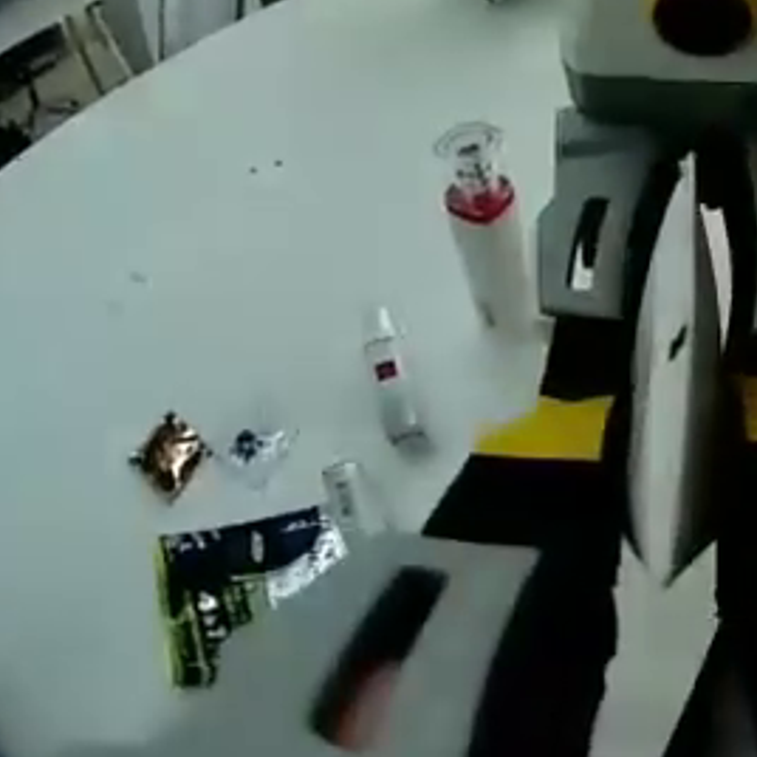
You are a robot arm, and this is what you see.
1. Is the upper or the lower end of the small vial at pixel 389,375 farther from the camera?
Upper.
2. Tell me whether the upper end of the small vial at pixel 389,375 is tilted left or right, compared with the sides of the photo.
Left.
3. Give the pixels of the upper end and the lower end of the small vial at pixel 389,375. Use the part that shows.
376,306 and 405,443
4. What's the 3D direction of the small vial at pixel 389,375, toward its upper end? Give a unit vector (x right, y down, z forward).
[-0.12, -0.79, 0.59]
